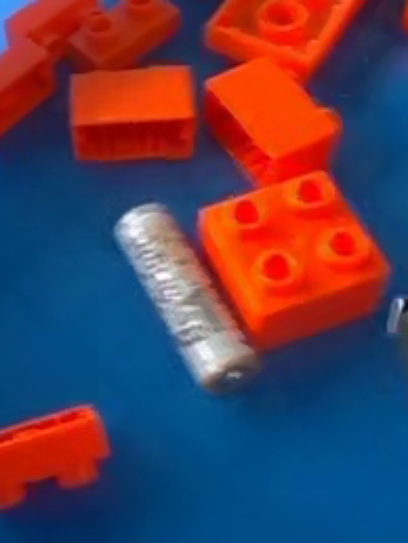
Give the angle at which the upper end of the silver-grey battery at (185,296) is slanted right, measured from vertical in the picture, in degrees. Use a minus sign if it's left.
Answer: -31
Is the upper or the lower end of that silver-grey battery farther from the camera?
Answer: upper
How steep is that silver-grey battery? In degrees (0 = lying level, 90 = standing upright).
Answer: 0°
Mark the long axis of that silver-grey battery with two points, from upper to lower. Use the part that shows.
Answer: (133,209) and (239,386)
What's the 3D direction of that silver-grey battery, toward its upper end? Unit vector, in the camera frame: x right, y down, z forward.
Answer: [-0.46, -0.75, 0.47]
